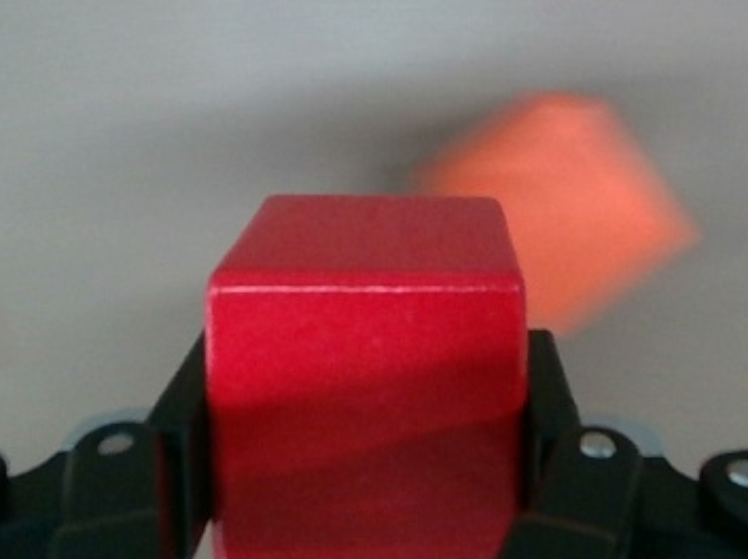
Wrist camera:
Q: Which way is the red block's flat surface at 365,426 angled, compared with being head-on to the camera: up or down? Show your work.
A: Normal (right, down, forward): [-0.05, 0.35, -0.93]
Result: Down
